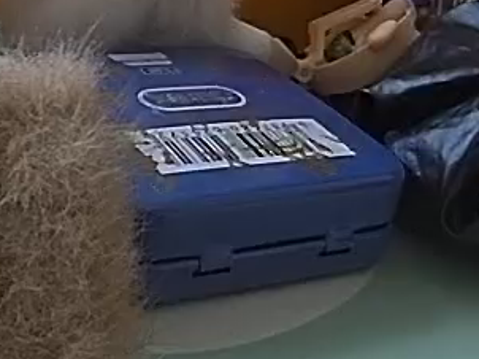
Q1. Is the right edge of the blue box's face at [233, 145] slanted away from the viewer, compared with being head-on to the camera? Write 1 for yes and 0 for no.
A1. 1

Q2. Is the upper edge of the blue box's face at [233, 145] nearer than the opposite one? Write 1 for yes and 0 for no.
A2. 0

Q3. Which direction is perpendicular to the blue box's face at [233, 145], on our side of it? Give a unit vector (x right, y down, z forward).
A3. (0.21, -0.86, -0.46)

